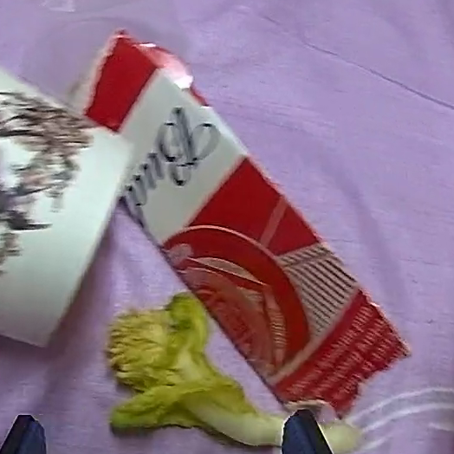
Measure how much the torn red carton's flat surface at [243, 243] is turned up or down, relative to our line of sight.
17° down
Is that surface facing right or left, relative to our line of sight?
left
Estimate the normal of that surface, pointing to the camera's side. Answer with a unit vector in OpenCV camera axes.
x=-0.45, y=0.24, z=-0.86
